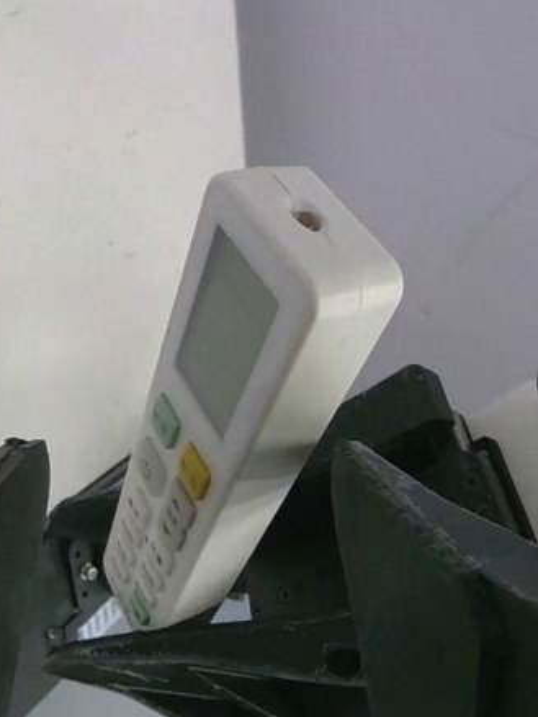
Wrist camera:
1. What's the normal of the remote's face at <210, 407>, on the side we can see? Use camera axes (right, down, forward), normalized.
x=-0.77, y=0.25, z=-0.59
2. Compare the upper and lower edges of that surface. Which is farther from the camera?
The lower edge.
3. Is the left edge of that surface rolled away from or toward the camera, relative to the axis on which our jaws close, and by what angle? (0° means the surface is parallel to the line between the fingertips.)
Away from the camera by 55°.
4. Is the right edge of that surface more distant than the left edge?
No.
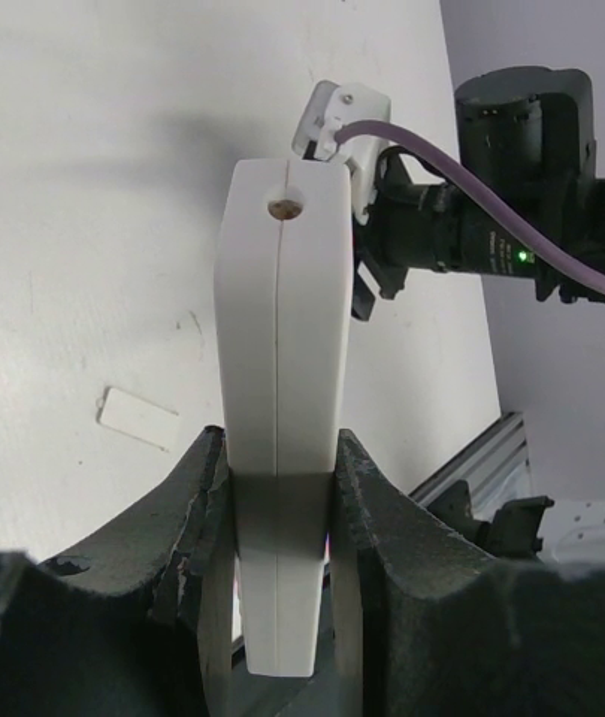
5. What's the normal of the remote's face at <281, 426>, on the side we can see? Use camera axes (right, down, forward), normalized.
x=-0.04, y=0.63, z=-0.77
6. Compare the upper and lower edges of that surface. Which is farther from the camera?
The lower edge.
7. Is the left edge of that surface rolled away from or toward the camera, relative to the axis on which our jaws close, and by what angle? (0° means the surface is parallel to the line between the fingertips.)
Away from the camera by 3°.
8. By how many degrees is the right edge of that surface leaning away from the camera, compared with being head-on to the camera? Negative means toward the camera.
-5
